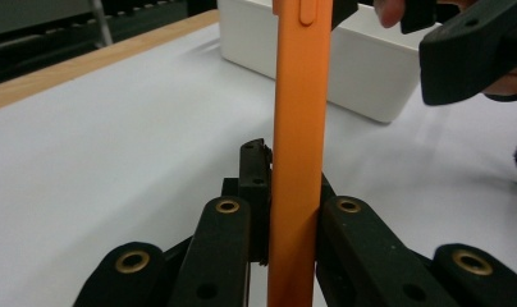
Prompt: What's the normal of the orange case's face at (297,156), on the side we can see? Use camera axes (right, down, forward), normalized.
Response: (0.04, 0.16, -0.99)

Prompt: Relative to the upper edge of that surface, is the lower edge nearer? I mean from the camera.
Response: No.

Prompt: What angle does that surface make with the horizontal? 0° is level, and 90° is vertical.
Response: 55 degrees.

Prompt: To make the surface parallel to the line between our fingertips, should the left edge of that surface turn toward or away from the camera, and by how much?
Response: 0 degrees.

